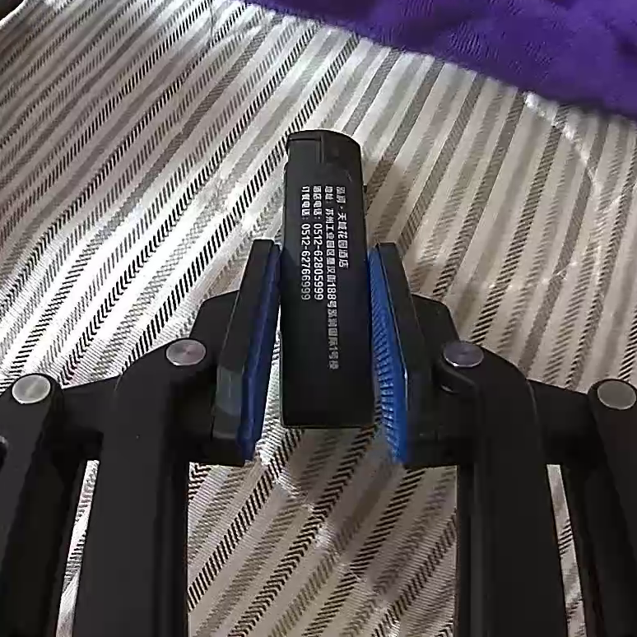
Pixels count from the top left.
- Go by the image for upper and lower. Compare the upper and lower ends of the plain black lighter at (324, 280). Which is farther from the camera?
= The upper end.
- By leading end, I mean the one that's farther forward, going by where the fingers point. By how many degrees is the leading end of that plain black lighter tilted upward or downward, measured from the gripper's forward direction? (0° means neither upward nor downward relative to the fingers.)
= 46 deg upward.
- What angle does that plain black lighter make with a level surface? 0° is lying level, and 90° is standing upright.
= 4 deg.
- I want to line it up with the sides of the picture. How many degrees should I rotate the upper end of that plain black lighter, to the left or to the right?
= 0 deg.
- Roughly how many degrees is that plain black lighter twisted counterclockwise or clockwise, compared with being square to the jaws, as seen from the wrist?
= 1 deg counterclockwise.
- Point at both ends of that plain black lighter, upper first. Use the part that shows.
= (323, 130) and (326, 429)
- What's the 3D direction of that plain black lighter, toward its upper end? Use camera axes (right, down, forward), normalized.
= [0.00, -0.99, 0.13]
